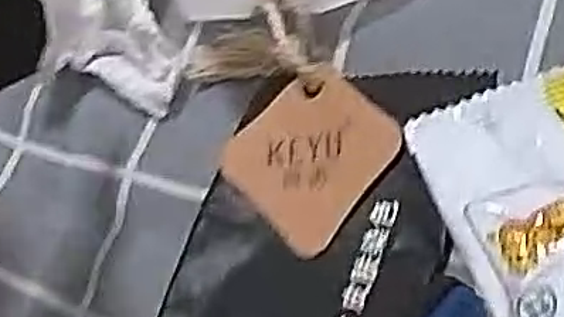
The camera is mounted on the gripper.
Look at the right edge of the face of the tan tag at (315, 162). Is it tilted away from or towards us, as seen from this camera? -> towards us
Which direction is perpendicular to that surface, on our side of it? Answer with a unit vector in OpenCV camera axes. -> (-0.44, -0.36, -0.82)
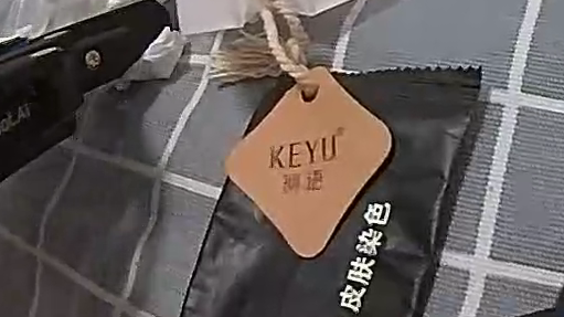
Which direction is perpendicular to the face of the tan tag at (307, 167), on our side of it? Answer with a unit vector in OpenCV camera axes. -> (-0.56, -0.27, -0.78)
